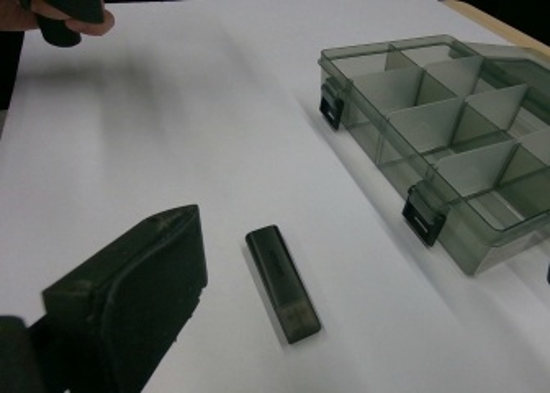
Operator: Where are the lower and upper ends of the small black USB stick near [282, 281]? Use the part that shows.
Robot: [306, 336] and [259, 229]
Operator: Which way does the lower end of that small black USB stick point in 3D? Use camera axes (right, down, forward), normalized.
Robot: x=0.34, y=0.69, z=-0.64
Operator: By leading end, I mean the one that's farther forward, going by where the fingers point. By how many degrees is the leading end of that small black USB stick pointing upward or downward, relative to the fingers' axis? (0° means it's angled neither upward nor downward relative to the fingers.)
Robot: 32 deg up
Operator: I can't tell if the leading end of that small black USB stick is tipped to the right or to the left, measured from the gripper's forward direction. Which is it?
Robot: Left
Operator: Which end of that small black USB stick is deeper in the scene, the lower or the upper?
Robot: Upper
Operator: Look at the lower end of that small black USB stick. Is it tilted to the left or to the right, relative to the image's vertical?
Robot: Right
